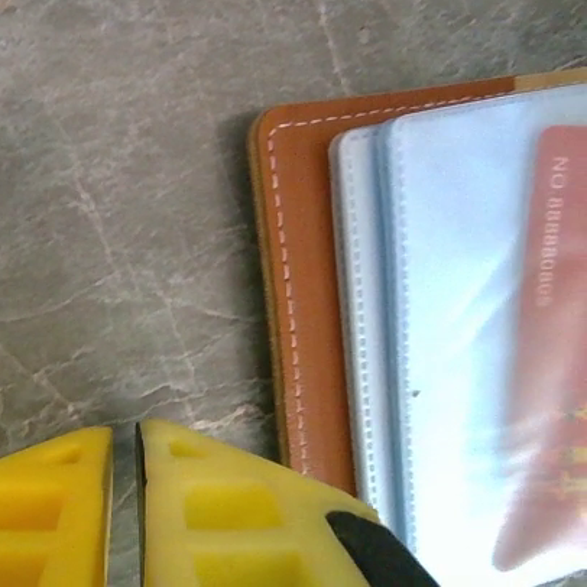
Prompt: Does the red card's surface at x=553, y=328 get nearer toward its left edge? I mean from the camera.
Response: Yes.

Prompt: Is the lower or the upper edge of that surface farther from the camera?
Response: Lower.

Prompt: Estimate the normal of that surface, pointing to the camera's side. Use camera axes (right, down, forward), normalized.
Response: (0.56, 0.18, -0.81)

